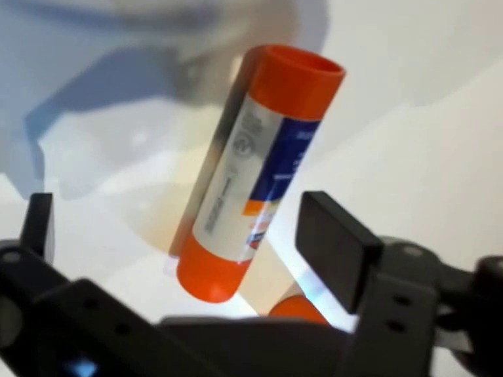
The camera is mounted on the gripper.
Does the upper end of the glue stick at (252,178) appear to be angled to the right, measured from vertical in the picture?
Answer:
yes
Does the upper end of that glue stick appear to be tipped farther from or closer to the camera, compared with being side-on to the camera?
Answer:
closer
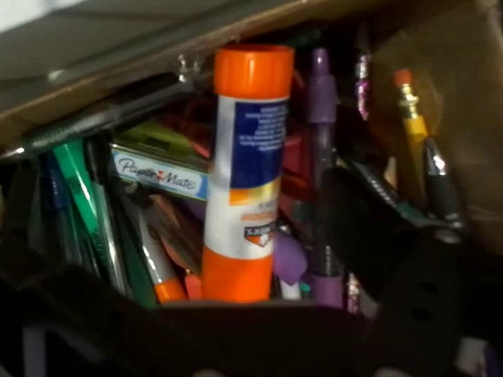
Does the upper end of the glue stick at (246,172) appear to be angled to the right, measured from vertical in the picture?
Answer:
yes
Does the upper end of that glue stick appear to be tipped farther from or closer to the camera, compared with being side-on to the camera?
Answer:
closer
